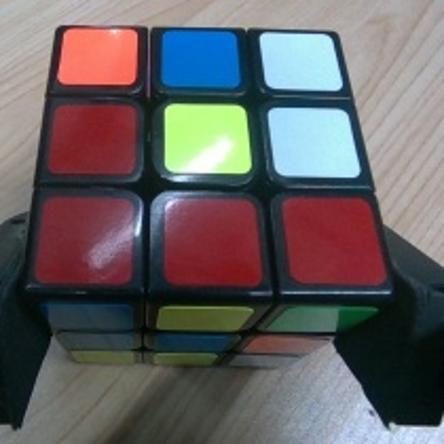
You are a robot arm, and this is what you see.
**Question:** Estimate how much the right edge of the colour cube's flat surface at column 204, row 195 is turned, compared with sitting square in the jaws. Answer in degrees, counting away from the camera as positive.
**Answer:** 0

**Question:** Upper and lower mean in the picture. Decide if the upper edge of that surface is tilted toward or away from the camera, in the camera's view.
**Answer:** Away.

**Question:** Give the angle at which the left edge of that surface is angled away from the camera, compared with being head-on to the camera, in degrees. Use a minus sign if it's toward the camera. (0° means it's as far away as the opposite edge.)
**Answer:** -7

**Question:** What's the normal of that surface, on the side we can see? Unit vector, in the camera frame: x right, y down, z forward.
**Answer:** (0.14, -0.42, -0.90)

